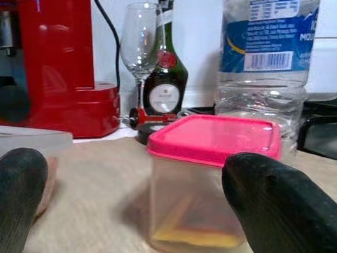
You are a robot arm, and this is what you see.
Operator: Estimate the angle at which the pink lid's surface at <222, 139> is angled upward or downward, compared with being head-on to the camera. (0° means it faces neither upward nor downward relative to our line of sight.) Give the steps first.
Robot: Normal (right, down, forward): (0.03, -0.97, -0.23)
Result: Up by 75 degrees.
